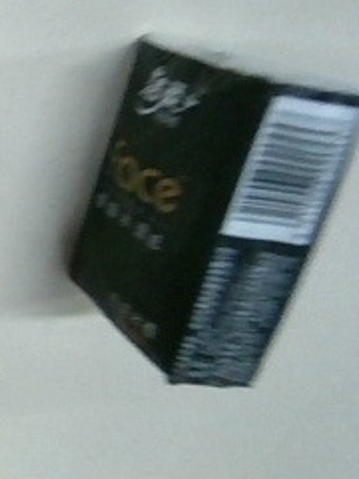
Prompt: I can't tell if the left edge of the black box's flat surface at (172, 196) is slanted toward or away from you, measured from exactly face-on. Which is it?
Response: Away.

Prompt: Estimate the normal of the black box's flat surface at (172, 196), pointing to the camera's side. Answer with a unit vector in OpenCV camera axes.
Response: x=-0.76, y=-0.06, z=-0.64

